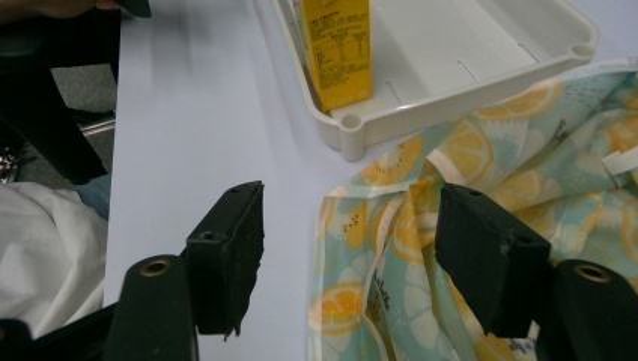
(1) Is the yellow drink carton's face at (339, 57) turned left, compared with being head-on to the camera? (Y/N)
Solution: N
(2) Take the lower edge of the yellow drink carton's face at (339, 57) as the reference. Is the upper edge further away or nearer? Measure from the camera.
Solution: nearer
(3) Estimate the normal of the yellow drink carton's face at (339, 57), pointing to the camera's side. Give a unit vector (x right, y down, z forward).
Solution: x=0.27, y=0.78, z=-0.56
